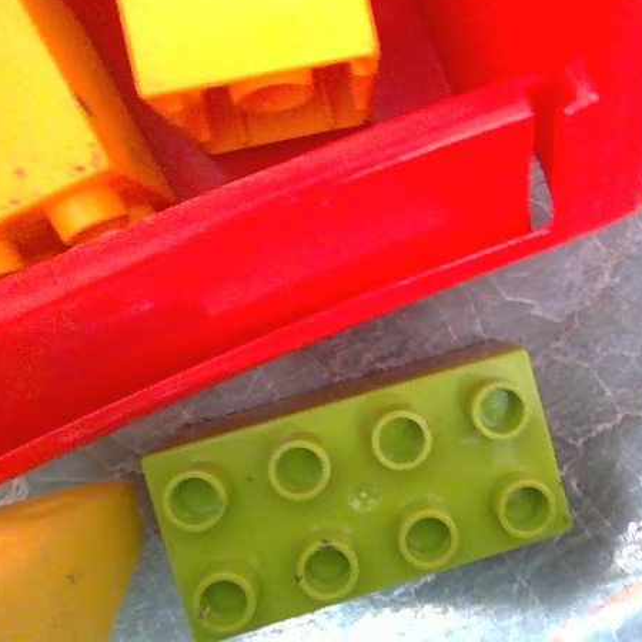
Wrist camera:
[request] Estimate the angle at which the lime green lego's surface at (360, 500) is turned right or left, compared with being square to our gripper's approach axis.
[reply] 8 deg right
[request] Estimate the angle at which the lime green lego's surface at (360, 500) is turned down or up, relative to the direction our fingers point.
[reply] 25 deg up
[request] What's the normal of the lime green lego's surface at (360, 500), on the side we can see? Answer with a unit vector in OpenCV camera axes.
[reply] [-0.04, 0.05, -1.00]
